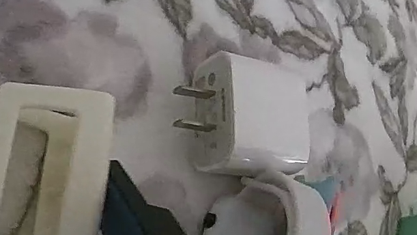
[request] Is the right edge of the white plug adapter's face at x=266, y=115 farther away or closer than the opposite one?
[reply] farther away
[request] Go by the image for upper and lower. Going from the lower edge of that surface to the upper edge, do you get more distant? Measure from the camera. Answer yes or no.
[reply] yes
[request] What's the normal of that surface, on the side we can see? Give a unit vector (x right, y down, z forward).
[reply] x=0.58, y=-0.24, z=-0.78
